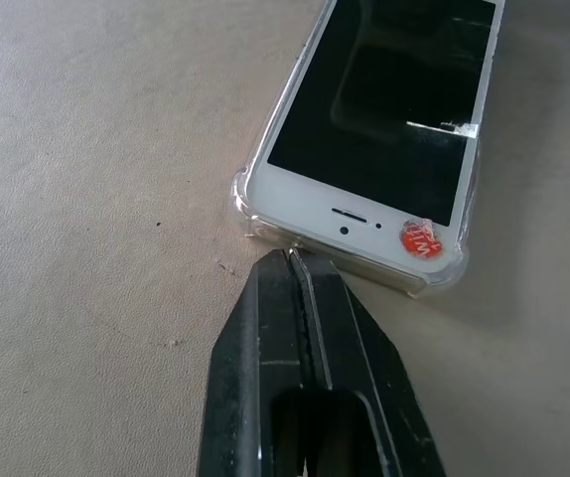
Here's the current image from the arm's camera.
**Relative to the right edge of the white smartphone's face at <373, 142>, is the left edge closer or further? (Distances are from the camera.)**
closer

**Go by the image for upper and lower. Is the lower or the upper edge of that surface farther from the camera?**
the upper edge

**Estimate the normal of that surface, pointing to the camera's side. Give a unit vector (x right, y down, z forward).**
[0.09, -0.37, -0.93]

